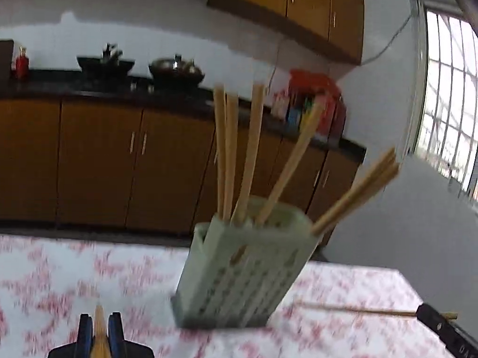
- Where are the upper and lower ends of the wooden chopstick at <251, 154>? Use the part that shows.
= <259, 83> and <237, 225>
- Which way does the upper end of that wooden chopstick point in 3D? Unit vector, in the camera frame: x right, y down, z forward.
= x=0.13, y=-0.71, z=-0.69
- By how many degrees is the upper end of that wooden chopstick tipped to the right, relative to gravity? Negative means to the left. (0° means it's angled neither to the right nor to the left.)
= -6
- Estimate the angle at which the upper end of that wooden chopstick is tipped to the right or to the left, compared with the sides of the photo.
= right by 9°
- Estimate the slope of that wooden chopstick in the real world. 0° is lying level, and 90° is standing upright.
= 61°
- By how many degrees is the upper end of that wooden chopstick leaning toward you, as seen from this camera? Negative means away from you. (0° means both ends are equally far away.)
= 41
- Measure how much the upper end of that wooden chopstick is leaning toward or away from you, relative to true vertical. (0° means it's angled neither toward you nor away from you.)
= toward by 29°
